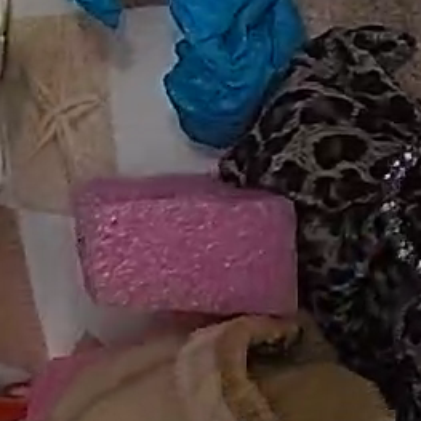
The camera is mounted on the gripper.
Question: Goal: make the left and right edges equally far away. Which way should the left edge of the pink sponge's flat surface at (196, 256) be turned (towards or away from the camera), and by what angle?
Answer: turn it 7° away from the camera

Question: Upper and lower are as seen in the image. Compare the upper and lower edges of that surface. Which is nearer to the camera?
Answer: upper

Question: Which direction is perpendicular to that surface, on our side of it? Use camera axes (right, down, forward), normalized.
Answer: (0.14, 0.15, -0.98)

